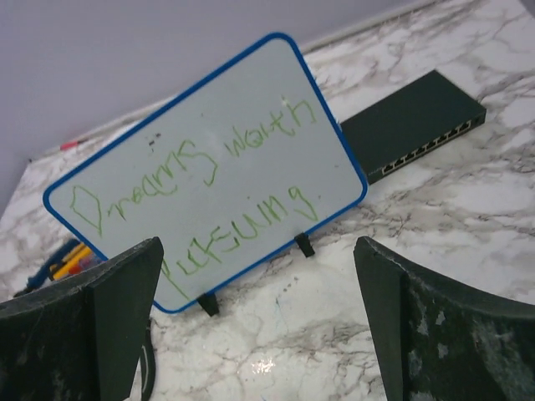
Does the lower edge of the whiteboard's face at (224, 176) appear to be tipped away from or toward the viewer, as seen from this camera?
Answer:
away
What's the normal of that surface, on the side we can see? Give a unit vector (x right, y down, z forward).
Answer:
(0.16, 0.42, -0.89)
